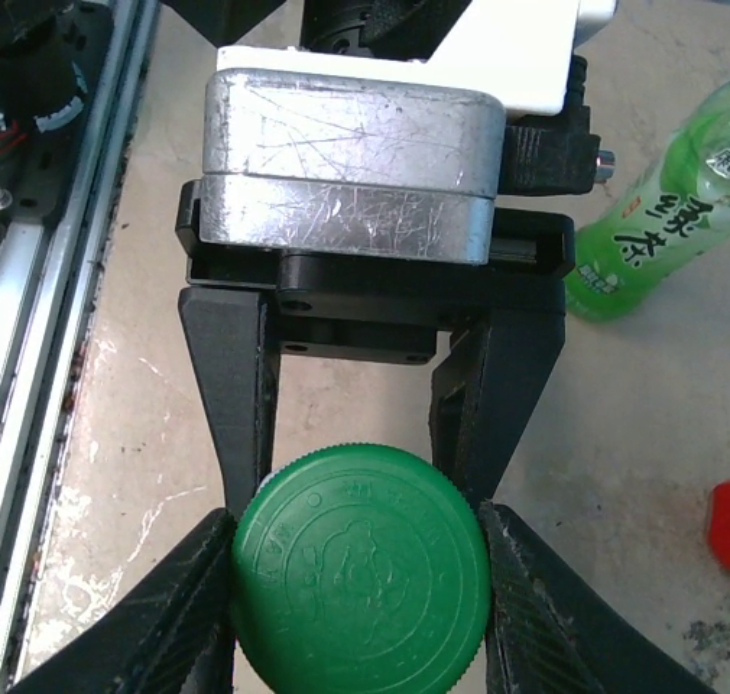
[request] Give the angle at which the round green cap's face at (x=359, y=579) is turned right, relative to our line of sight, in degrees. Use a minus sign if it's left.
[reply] 0
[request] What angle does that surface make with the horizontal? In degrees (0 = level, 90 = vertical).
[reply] 11 degrees
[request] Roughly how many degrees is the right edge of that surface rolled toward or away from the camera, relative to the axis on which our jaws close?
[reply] away by 1 degree
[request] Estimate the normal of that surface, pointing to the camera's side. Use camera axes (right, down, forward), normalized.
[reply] x=0.01, y=-0.27, z=-0.96
